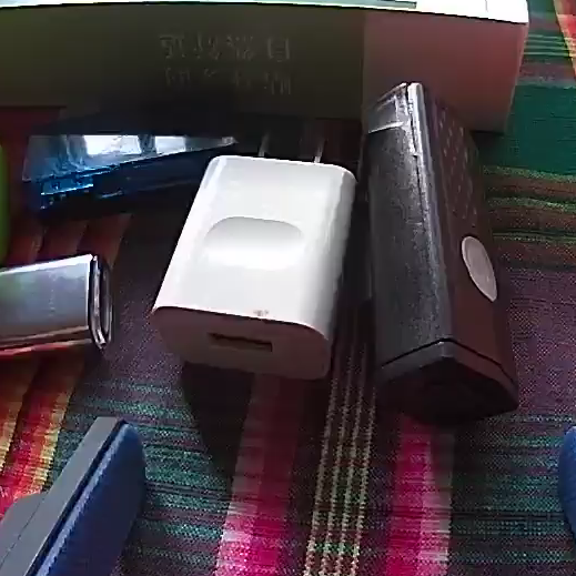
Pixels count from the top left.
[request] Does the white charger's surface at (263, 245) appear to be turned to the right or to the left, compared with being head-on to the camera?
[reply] To the left.
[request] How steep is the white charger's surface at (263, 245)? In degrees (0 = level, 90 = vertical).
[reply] 1°.
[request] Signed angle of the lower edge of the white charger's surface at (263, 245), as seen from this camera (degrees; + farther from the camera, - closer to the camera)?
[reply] -39
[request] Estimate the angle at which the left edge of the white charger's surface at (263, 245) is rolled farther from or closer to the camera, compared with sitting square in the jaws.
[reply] 2° farther from the camera.
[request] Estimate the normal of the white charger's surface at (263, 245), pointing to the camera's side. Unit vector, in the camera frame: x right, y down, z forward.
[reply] [-0.09, -0.57, -0.81]
